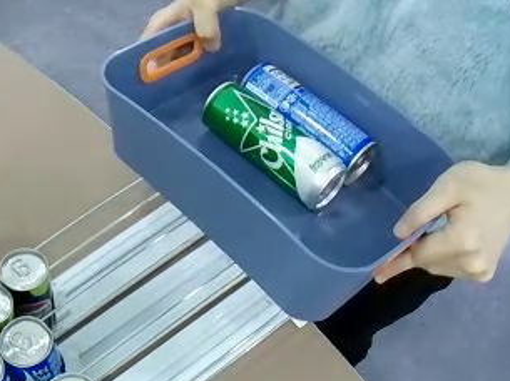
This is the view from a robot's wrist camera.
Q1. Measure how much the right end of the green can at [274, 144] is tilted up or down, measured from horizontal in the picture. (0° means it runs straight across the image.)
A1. 39 degrees down

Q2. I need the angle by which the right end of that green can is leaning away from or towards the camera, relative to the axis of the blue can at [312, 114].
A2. 2 degrees away

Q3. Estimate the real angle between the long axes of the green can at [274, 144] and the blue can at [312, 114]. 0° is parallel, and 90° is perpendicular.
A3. 2 degrees

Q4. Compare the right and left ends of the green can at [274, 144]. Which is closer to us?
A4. right

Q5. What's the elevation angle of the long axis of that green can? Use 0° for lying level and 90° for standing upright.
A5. 0 degrees

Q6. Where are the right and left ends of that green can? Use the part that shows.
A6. [335, 195] and [210, 95]

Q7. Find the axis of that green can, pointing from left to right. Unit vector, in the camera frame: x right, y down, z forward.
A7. [0.71, 0.62, -0.34]

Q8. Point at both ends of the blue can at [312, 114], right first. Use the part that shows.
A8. [371, 162] and [250, 70]

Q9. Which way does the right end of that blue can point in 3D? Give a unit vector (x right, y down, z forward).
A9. [0.71, 0.61, -0.36]

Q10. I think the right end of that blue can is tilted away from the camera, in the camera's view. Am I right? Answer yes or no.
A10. no

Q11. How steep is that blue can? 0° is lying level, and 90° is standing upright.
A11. 2 degrees

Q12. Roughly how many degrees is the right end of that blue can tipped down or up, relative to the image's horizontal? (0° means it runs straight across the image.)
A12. 37 degrees down

